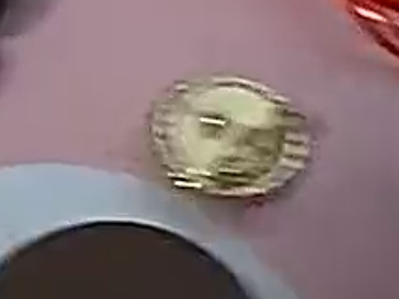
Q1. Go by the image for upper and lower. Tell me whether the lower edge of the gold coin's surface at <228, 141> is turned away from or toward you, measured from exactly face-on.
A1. toward me

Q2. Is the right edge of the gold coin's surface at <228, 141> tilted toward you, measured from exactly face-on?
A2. no

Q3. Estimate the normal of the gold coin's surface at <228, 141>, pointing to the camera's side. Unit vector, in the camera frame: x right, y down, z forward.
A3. [0.10, -0.57, -0.82]

